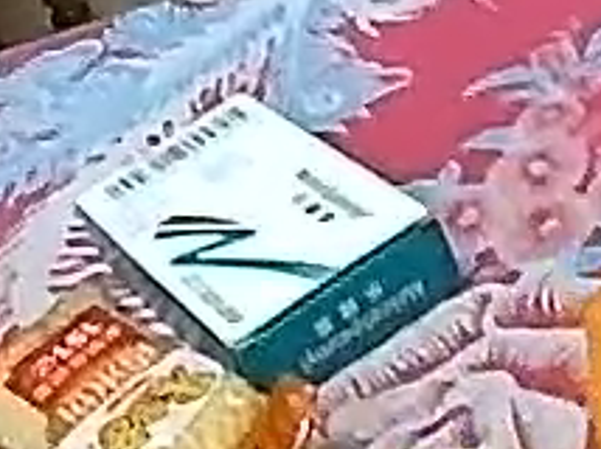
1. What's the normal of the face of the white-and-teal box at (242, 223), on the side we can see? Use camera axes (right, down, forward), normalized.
x=-0.37, y=-0.78, z=-0.51
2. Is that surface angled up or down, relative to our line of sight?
Up.
